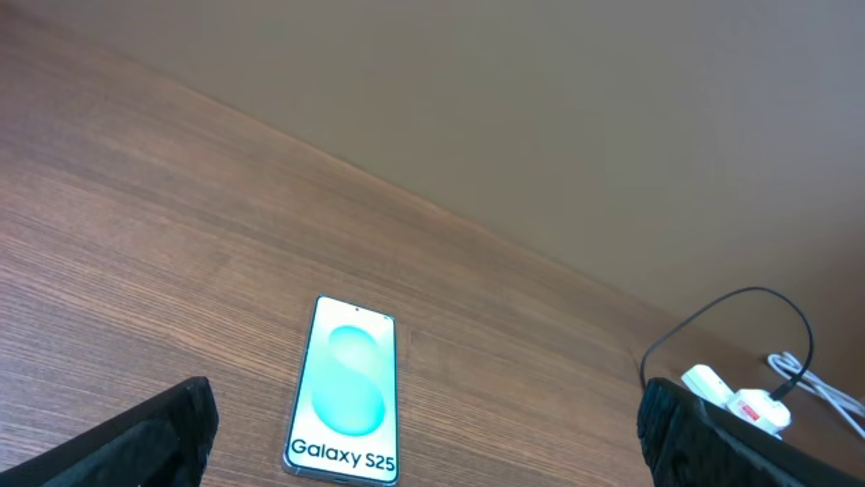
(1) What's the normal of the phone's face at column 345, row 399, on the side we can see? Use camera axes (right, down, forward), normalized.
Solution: [0.45, -0.77, -0.46]
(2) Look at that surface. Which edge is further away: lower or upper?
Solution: upper
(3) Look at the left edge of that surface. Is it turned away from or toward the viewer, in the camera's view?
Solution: toward
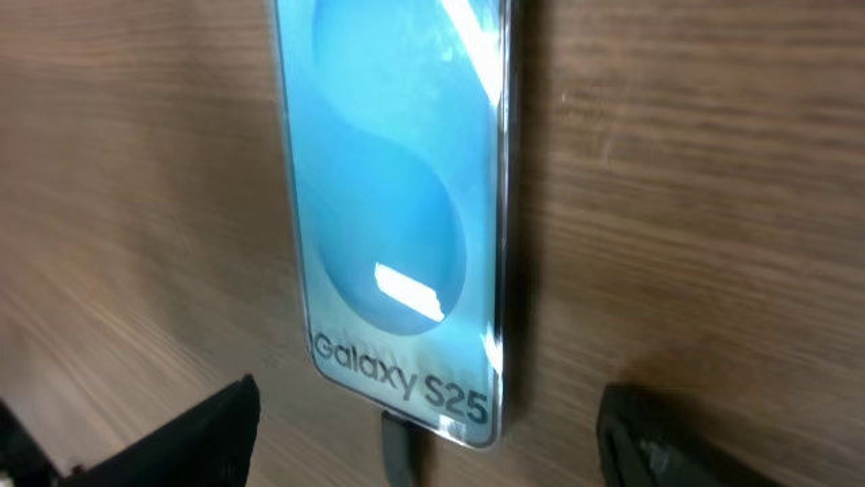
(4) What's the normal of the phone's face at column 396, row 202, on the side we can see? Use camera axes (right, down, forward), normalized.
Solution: [-0.56, 0.23, -0.80]
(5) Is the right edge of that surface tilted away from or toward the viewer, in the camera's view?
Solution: toward
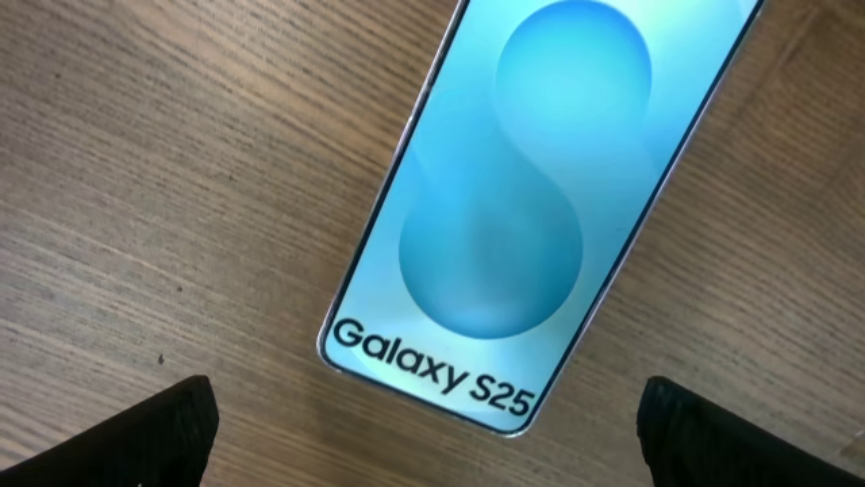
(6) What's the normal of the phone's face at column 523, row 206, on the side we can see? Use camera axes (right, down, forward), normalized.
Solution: [0.01, 0.20, -0.98]
